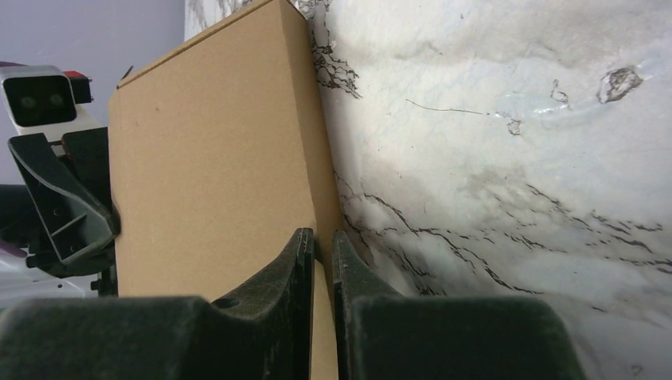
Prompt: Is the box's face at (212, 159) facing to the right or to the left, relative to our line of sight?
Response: To the left

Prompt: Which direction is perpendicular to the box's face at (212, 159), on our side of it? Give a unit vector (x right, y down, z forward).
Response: [-0.50, -0.07, -0.86]

